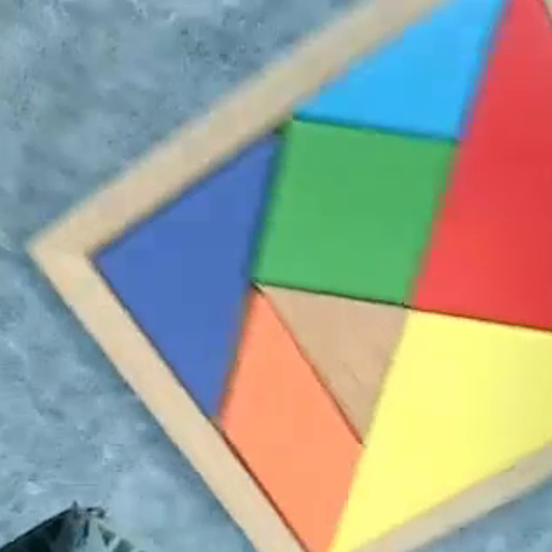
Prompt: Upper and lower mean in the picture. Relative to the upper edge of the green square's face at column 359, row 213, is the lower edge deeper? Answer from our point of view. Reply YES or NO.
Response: YES

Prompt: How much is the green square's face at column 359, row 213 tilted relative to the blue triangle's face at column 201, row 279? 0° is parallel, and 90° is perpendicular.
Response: 2°

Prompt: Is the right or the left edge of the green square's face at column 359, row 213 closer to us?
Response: Left

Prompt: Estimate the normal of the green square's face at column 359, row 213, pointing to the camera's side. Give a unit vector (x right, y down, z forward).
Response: (0.12, 0.23, -0.97)

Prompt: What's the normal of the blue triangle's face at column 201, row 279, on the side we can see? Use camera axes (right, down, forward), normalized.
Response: (0.08, 0.24, -0.97)

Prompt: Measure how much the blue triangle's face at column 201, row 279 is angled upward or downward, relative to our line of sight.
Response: Down by 14°

